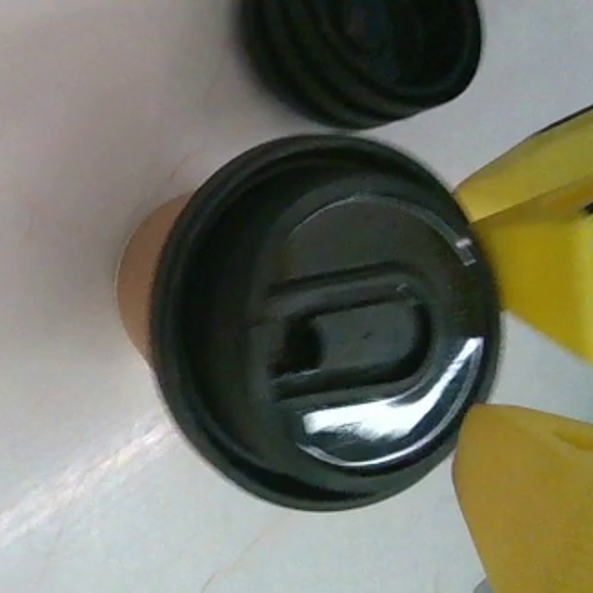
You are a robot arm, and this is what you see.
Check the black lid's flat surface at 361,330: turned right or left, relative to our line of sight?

right

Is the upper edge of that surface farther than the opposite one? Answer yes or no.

no

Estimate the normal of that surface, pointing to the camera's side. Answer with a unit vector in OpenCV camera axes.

x=0.60, y=0.11, z=-0.79

